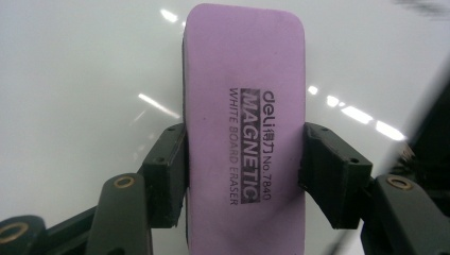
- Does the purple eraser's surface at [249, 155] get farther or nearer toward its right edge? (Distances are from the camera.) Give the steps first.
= Normal (right, down, forward): (0.14, 0.06, -0.99)
Result: farther
